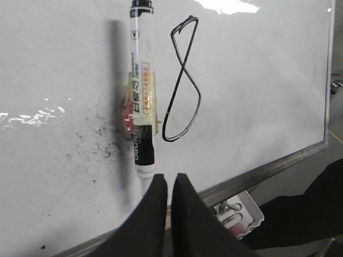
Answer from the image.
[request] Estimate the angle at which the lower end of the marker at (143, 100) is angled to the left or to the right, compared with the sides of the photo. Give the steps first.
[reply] Ends: lower (146, 194); upper (140, 0)
Result: 2 deg right.
